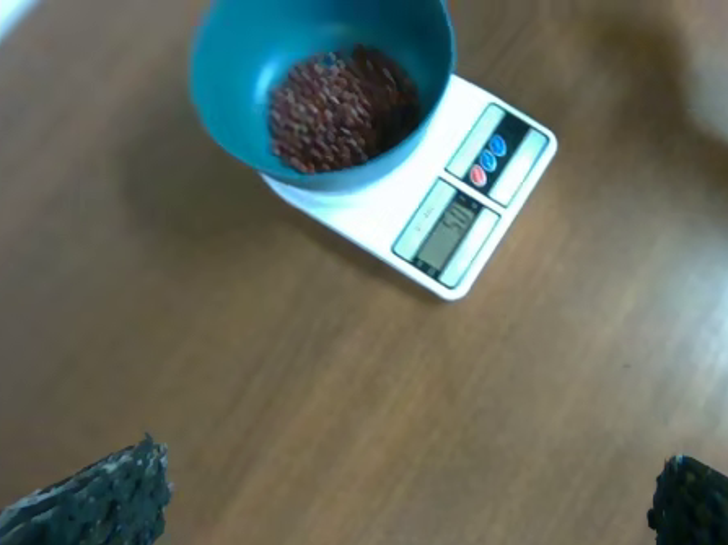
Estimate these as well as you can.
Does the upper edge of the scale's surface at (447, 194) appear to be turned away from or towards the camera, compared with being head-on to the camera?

Away

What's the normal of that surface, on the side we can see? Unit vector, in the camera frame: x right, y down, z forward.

[-0.07, -0.21, -0.98]

